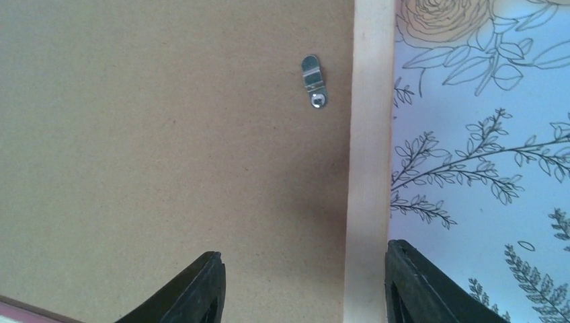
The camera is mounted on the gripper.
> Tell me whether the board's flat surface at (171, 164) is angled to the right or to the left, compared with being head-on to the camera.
to the left
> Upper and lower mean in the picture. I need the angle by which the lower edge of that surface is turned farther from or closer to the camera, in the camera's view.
closer to the camera by 3 degrees
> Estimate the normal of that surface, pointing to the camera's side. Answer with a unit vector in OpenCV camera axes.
[-0.34, -0.05, -0.94]
